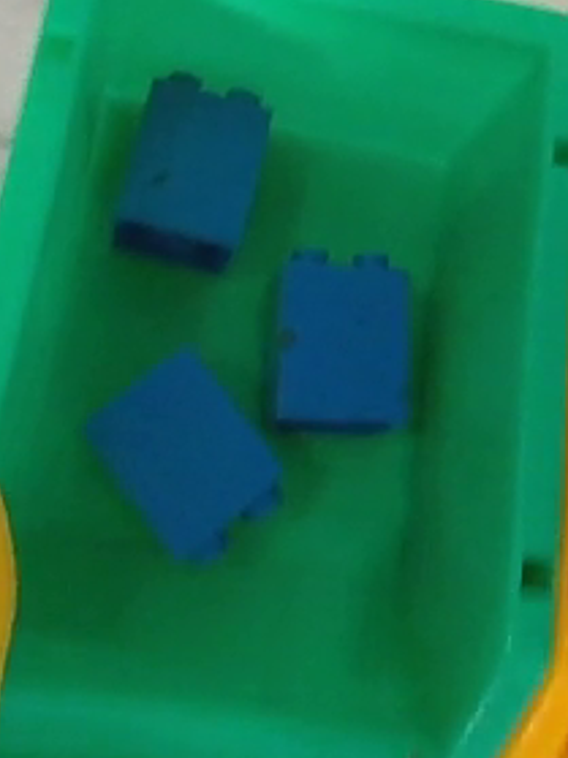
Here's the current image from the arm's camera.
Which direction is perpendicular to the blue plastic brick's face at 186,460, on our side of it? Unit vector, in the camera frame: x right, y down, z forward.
[0.14, -0.13, -0.98]
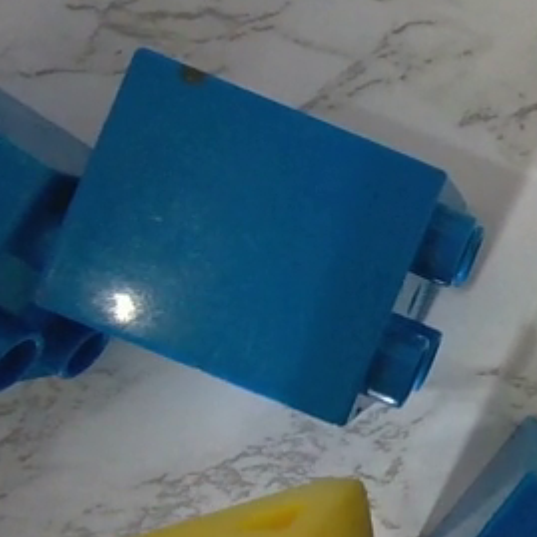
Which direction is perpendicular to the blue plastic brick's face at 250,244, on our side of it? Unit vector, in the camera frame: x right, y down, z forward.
[-0.30, -0.03, -0.95]
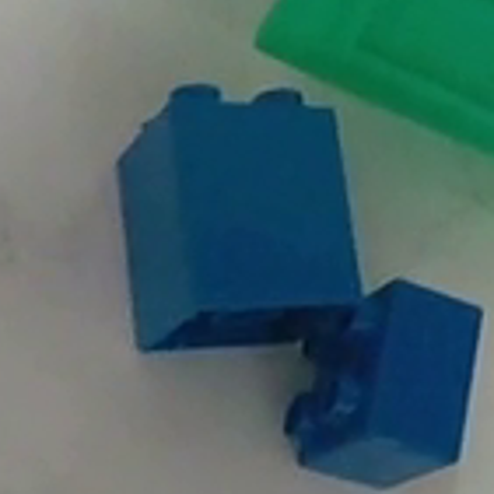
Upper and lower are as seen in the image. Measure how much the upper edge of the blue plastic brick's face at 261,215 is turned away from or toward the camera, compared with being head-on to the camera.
away by 20 degrees
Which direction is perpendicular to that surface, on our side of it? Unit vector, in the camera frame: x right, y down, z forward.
[0.34, -0.30, -0.89]
